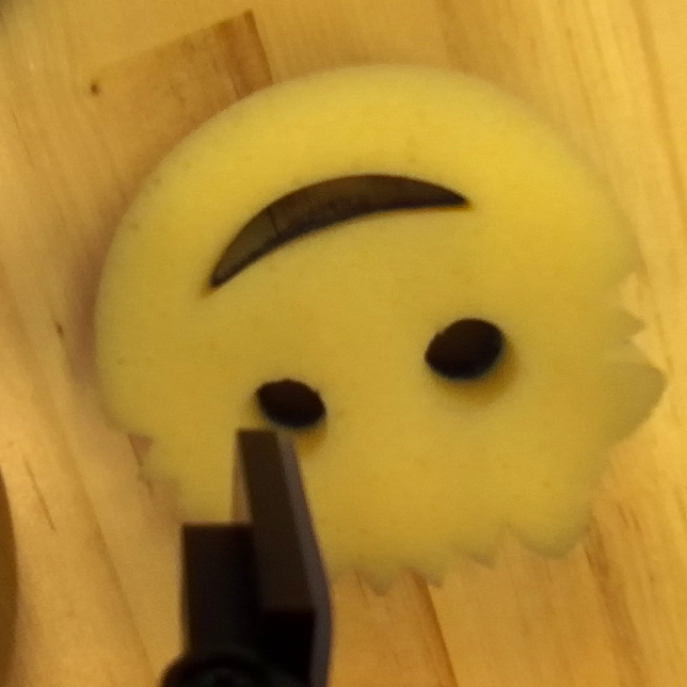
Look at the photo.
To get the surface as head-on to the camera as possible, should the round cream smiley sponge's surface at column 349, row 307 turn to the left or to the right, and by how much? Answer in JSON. {"turn": "none", "degrees": 0}
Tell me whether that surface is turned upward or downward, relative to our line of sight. down
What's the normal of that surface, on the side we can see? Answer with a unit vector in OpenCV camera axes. x=-0.01, y=0.21, z=-0.98
